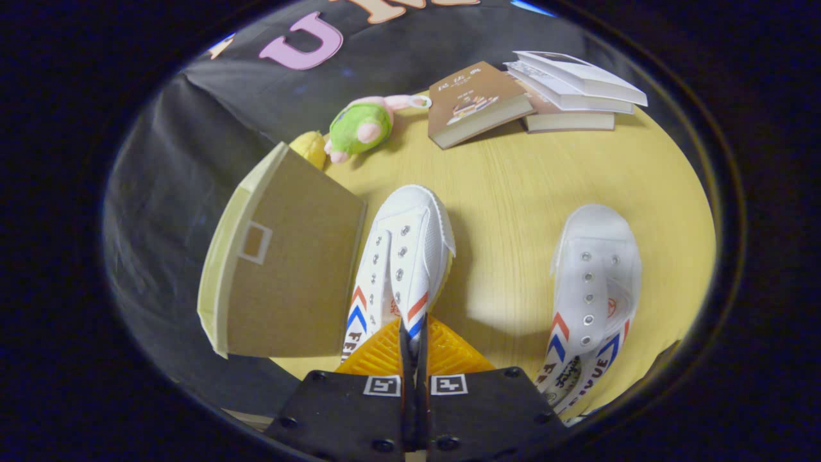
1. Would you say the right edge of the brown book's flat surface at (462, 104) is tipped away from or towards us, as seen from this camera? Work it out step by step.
Normal (right, down, forward): (-0.69, -0.35, -0.63)
Result: Towards
